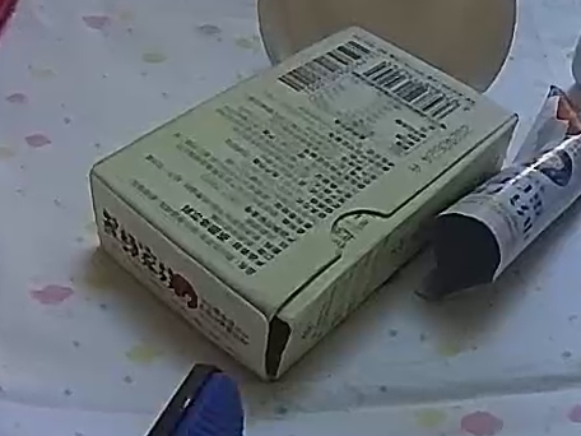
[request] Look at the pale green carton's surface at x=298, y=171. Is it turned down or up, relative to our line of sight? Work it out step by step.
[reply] Normal (right, down, forward): (0.07, -0.71, -0.70)
Result: up
